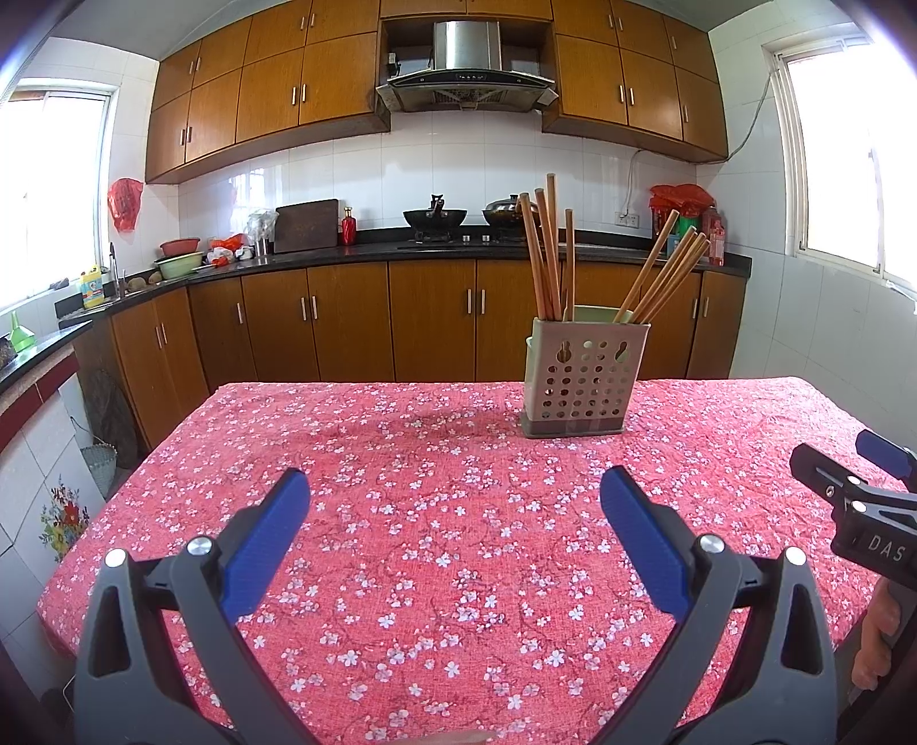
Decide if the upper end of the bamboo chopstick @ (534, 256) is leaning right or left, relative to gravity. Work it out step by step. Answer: Ends: upper (523, 193); lower (543, 320)
Axis, lower to upper (right, down, forward): [-0.26, -0.60, -0.76]
Up: [0.00, -0.92, -0.40]
Result: left
